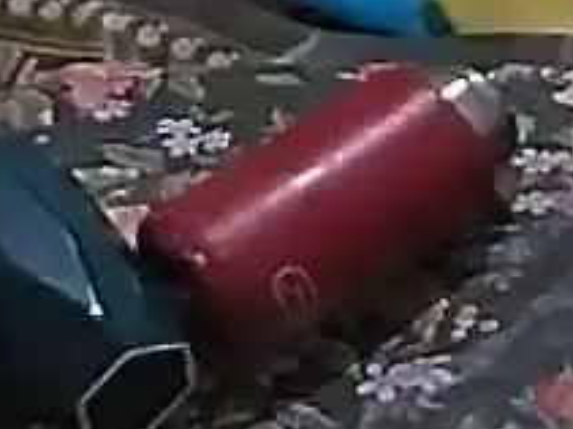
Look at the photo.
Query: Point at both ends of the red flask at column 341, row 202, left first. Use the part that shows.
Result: column 182, row 313 and column 497, row 86
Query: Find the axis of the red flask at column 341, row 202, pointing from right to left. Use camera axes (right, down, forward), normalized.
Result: x=-0.73, y=0.55, z=-0.41
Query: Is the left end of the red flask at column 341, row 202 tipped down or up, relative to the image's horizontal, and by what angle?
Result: 36 degrees down
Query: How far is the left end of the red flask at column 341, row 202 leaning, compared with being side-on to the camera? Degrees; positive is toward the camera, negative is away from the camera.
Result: 26
